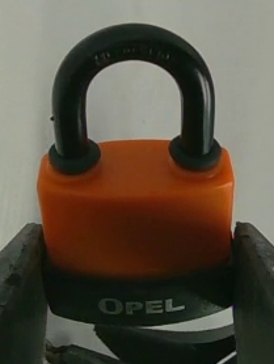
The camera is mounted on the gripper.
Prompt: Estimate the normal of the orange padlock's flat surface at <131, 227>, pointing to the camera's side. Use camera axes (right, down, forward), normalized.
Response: x=0.02, y=0.42, z=-0.91

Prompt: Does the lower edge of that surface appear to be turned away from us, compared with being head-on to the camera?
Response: yes

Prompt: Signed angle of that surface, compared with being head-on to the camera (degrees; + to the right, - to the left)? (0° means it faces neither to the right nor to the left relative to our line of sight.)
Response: 1

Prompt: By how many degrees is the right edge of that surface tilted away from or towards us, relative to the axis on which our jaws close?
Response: 2 degrees away

